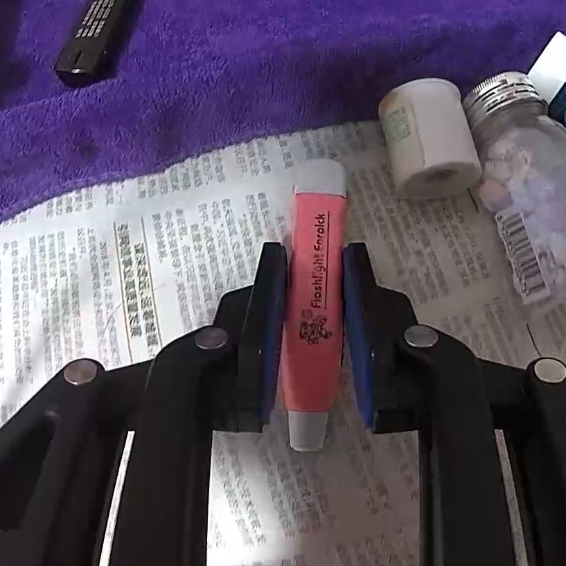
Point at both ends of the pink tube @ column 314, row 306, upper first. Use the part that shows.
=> column 323, row 160 and column 304, row 450
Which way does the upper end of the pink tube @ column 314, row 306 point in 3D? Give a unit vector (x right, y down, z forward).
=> (0.09, -0.98, 0.19)
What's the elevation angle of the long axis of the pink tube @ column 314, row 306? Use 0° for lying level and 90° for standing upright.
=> 0°
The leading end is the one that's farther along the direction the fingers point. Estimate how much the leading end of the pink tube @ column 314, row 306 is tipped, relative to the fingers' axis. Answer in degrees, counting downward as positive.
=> -45
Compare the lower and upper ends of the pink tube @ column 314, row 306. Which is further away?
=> upper
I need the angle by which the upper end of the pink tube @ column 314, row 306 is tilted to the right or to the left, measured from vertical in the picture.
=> right by 4°
